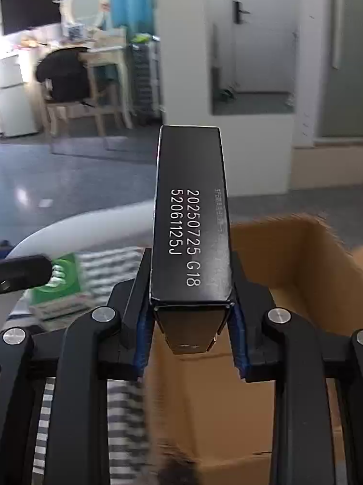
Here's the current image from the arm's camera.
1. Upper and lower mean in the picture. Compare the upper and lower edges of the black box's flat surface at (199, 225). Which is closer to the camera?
the lower edge
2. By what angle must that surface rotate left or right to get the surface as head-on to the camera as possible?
turn it 6 deg left
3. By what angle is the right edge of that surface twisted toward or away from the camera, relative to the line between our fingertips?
4 deg away from the camera
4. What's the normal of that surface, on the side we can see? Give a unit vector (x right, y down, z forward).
(0.04, -0.41, -0.91)
